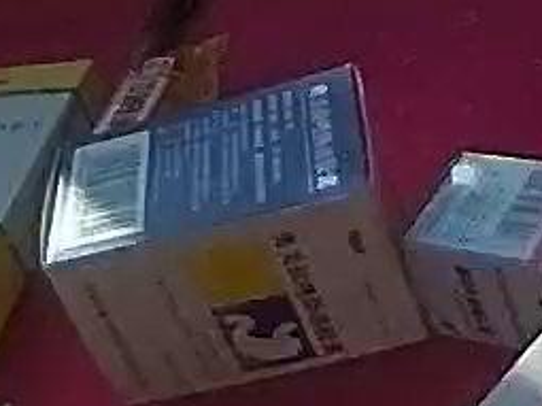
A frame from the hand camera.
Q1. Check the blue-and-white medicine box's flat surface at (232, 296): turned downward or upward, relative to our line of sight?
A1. down

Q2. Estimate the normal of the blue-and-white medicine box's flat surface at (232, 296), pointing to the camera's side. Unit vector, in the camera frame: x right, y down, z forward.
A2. x=0.00, y=0.61, z=-0.79

